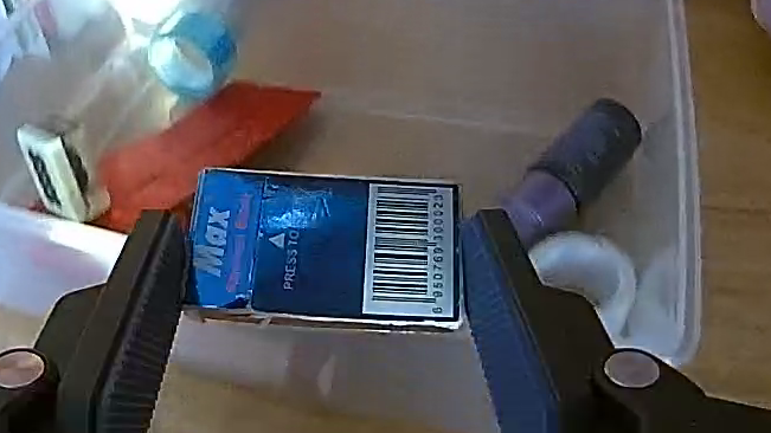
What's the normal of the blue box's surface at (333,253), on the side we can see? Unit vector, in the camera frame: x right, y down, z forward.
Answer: (0.07, -0.29, -0.95)
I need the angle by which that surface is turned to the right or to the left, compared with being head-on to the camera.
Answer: 0°
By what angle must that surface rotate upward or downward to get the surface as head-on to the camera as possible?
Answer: turn it 14° down
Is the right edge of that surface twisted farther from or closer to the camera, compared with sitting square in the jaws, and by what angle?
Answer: 1° closer
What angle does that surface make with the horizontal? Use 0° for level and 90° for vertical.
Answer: 24°
